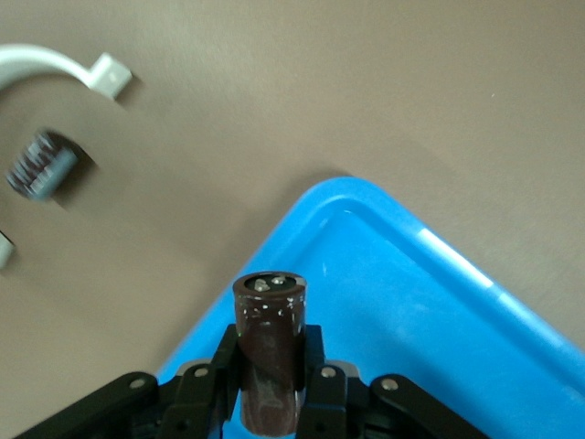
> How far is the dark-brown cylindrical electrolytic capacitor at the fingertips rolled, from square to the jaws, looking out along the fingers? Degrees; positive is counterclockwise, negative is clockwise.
1
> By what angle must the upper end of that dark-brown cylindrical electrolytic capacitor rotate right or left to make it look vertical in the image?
Turn it right by 3°.
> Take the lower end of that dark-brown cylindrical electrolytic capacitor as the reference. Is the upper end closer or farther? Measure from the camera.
Closer.
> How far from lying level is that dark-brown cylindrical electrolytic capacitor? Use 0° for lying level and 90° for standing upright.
1°.
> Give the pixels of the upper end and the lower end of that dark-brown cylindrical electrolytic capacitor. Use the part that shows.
(266,272) and (275,437)
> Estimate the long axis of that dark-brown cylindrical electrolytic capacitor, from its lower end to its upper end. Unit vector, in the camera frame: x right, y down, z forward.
x=-0.05, y=-0.99, z=-0.11
